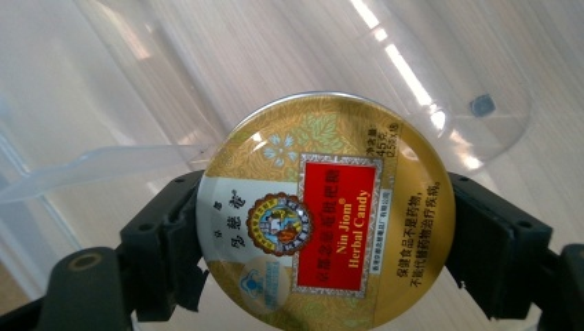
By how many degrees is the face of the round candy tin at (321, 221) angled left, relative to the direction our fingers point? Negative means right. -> 4
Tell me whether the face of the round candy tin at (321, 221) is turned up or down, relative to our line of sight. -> down
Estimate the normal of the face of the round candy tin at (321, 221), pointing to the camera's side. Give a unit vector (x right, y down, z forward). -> [-0.06, 0.17, -0.98]
